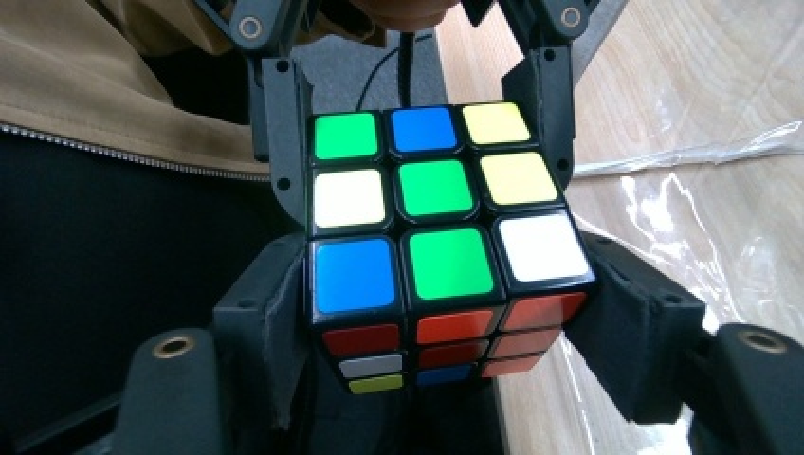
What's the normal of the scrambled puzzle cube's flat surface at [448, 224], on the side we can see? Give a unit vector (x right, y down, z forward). (-0.01, -0.47, -0.88)
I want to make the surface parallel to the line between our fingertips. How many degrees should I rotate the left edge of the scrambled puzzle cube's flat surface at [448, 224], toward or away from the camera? Turn it toward the camera by 1 degree.
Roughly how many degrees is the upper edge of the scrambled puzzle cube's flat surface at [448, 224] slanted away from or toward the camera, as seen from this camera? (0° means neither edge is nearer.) Away from the camera by 28 degrees.
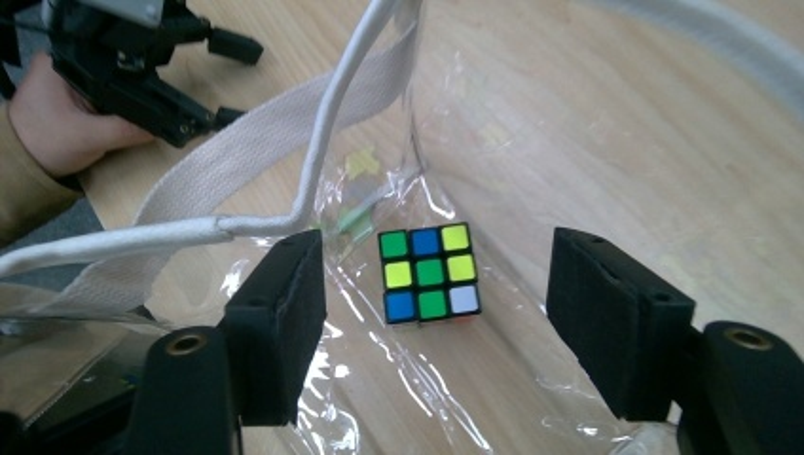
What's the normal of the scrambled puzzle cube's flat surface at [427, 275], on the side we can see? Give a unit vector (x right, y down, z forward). (0.00, -0.32, -0.95)
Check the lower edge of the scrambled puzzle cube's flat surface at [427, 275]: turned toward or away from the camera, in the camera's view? Toward the camera.
